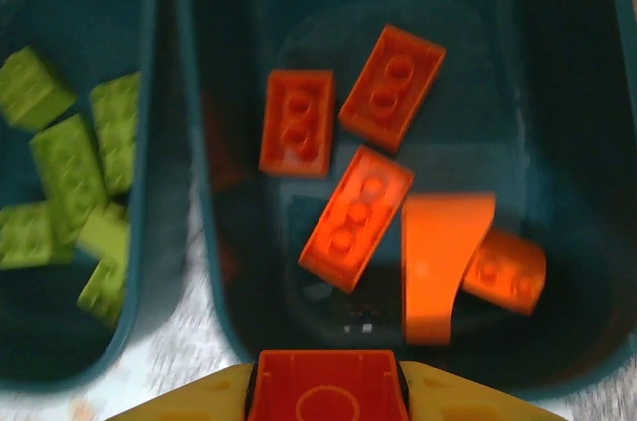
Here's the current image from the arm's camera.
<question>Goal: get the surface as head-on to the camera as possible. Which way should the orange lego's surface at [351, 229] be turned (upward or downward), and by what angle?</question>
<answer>Turn it 3° downward</answer>
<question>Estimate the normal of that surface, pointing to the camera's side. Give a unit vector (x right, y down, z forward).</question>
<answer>[-0.14, -0.09, -0.99]</answer>
